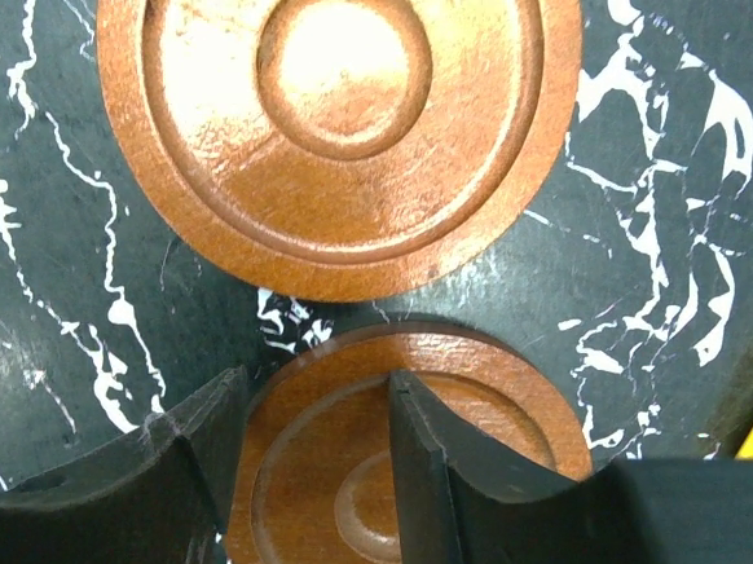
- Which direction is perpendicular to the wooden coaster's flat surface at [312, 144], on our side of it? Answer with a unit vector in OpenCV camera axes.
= [0.15, 0.18, -0.97]
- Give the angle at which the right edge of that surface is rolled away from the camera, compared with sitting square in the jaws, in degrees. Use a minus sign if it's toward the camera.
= 4
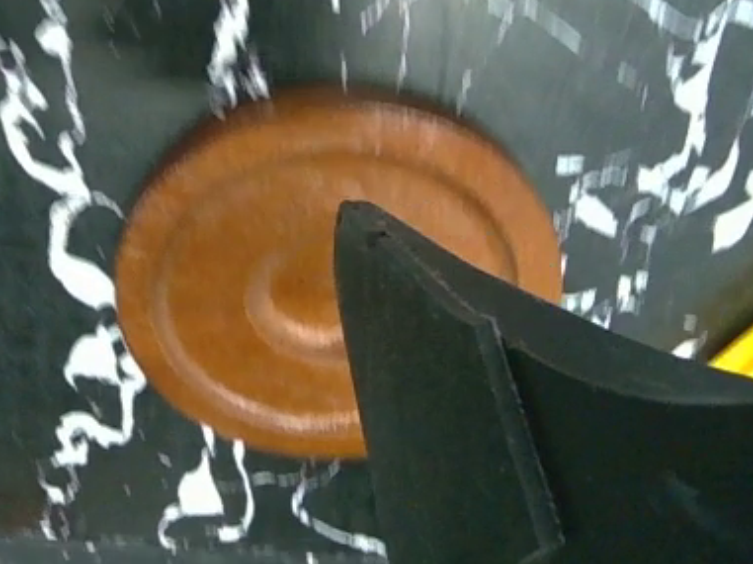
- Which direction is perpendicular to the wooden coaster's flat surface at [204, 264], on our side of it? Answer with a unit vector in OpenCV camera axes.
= [0.12, 0.62, -0.77]
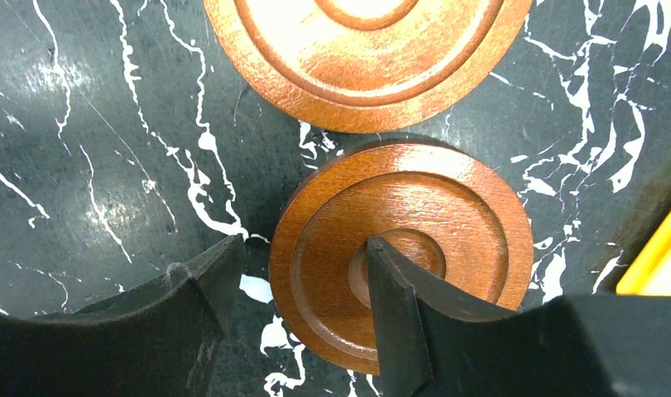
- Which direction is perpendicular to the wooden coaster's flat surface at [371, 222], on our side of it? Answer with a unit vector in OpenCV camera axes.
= [0.01, 0.32, -0.95]
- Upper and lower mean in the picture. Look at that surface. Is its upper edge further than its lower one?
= no
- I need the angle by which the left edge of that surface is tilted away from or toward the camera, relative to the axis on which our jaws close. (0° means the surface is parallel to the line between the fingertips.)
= 2 deg away from the camera
